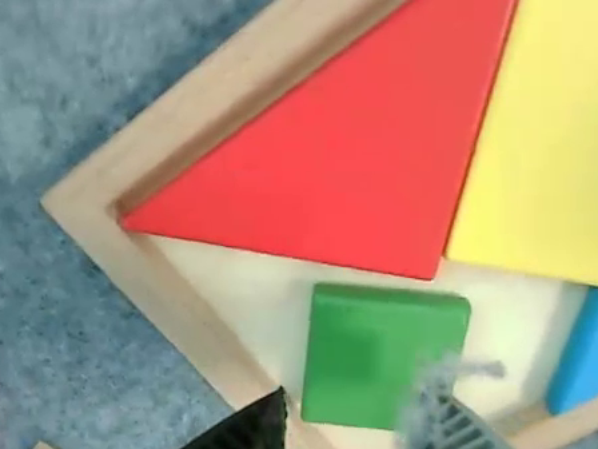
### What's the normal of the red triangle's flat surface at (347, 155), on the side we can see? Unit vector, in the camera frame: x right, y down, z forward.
[-0.06, 0.32, -0.95]

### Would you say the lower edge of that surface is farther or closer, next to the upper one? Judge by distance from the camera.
Farther.

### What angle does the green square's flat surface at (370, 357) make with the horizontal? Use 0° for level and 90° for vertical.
2 degrees.

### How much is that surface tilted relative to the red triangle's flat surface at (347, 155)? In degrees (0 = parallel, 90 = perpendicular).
2 degrees.

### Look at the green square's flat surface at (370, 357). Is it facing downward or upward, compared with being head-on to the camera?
Downward.

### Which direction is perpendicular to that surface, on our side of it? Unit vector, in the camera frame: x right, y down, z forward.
[-0.09, 0.31, -0.95]

